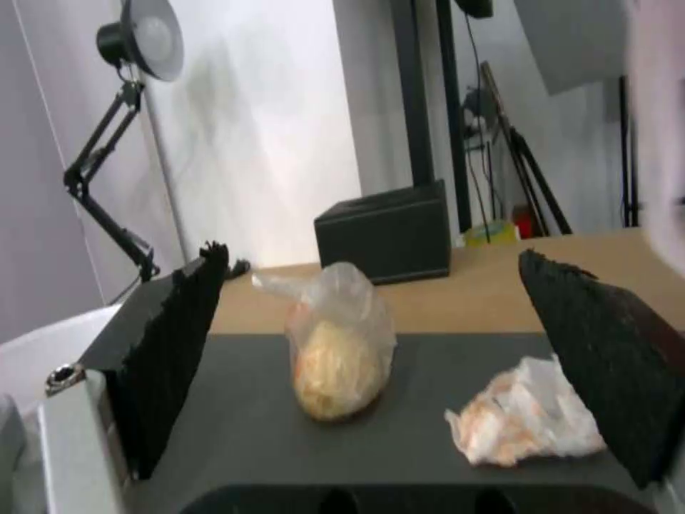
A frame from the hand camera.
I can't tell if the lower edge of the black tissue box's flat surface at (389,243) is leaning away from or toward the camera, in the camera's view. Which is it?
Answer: Away.
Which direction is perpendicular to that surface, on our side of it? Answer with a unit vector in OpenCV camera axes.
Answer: x=-0.20, y=0.31, z=-0.93
